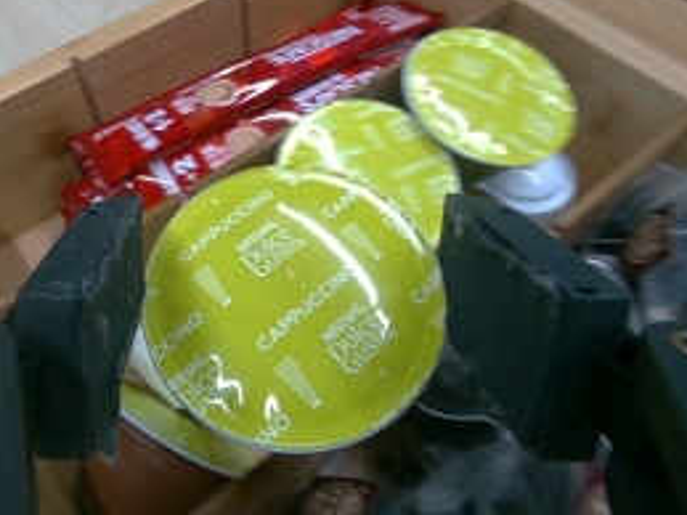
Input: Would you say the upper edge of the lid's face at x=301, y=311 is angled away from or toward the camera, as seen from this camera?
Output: away
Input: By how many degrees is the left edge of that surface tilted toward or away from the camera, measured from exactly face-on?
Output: 0 degrees
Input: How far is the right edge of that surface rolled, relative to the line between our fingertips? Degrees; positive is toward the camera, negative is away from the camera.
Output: 6
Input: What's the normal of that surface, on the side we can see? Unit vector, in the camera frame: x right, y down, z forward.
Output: [0.07, -0.25, -0.97]
